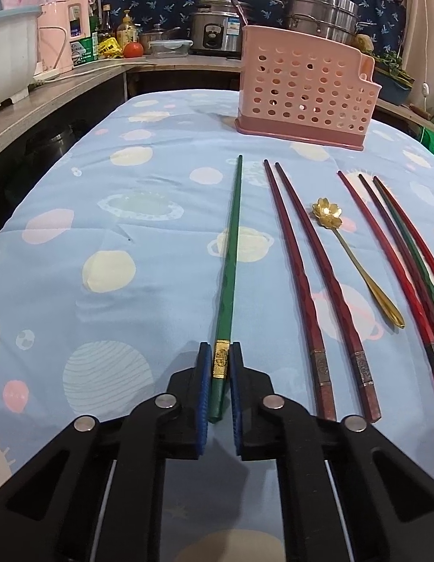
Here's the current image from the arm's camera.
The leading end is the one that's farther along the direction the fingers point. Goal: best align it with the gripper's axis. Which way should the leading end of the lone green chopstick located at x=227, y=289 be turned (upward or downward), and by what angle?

Turn it downward by 37 degrees.

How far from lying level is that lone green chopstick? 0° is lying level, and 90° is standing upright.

1 degree.

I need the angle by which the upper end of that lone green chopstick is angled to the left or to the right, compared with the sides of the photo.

To the right by 5 degrees.

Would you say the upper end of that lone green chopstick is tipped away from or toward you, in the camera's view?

Away from me.

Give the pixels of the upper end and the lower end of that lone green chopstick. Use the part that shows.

x=239, y=155 and x=214, y=423

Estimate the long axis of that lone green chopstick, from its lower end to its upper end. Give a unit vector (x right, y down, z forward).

x=0.10, y=-0.79, z=0.60

